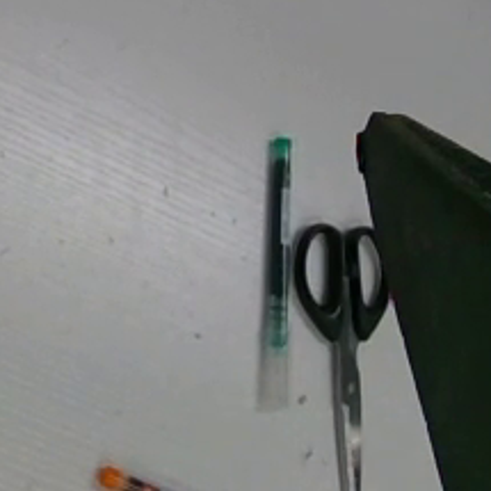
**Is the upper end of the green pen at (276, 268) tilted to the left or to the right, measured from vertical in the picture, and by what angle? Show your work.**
Ends: upper (280, 137); lower (273, 408)
Result: Right by 1°

